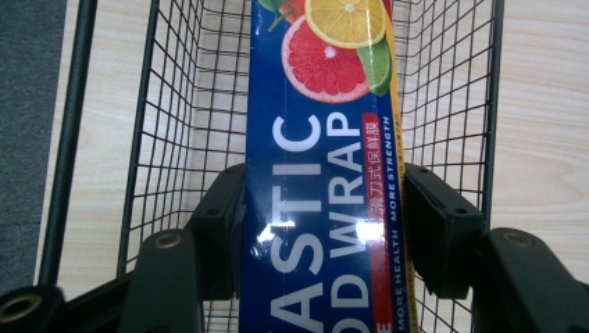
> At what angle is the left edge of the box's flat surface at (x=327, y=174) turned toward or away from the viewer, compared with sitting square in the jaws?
3° toward the viewer
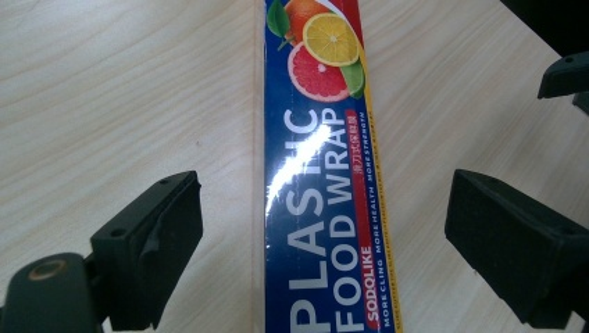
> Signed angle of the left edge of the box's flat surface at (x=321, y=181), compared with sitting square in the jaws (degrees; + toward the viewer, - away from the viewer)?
9
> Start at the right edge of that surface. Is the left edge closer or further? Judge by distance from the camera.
closer
